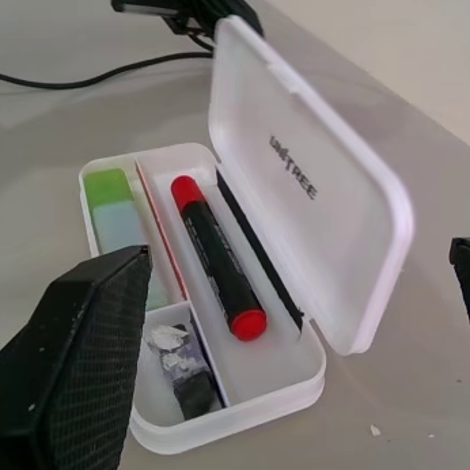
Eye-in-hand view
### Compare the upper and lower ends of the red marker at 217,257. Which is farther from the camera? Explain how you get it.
Ends: upper 179,177; lower 256,338
Axis, lower to upper (right, down, forward): x=-0.33, y=-0.62, z=0.71
Result: upper

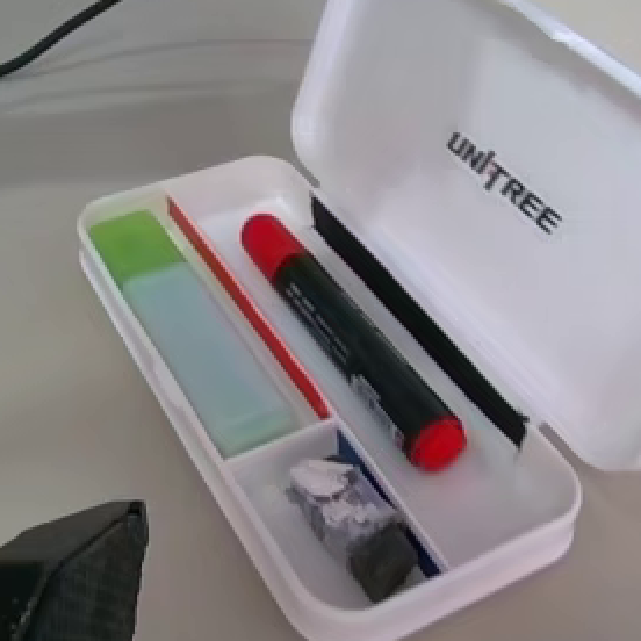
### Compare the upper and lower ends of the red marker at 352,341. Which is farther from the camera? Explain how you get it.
Ends: upper 249,219; lower 453,460
Axis, lower to upper (right, down, forward): x=-0.48, y=-0.58, z=0.66
Result: upper

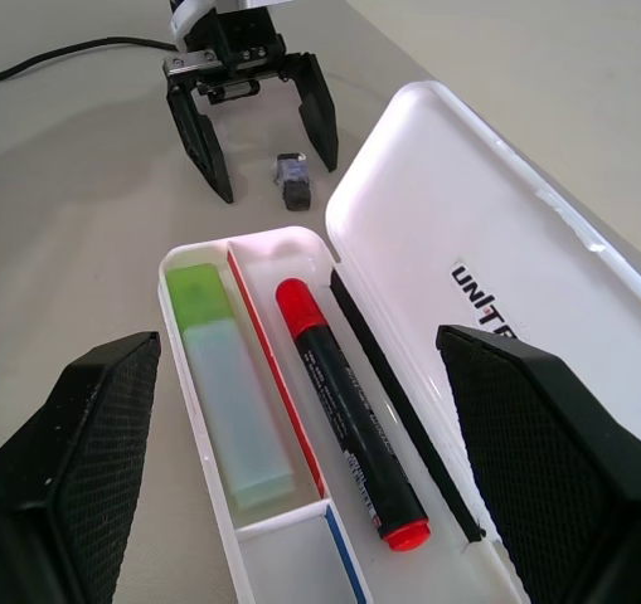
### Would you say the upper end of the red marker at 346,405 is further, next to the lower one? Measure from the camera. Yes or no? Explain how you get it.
Ends: upper 287,280; lower 412,548
Axis, lower to upper (right, down, forward): x=-0.38, y=-0.76, z=0.53
Result: yes

